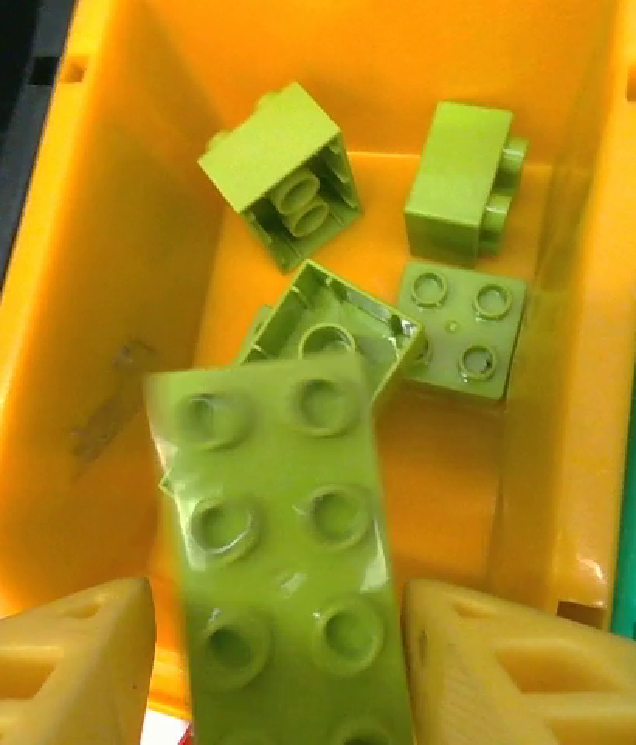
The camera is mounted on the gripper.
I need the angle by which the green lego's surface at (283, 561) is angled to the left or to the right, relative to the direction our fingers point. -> to the left by 3 degrees
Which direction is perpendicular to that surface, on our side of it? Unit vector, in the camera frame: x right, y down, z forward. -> x=0.03, y=-0.09, z=-1.00
